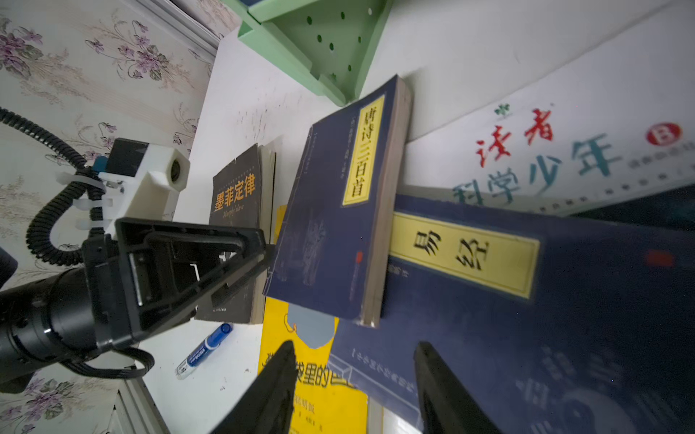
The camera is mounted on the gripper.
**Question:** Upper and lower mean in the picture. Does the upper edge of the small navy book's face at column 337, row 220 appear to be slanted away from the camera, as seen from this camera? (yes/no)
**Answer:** Yes.

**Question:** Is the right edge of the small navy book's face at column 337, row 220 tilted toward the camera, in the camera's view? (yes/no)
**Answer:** Yes.

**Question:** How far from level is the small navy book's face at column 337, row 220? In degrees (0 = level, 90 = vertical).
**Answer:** 9 degrees.

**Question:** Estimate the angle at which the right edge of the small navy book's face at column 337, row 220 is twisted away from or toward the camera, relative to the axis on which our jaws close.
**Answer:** Toward by 42 degrees.

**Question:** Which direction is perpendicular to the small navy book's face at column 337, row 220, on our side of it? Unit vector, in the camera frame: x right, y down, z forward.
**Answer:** [-0.67, -0.36, -0.65]

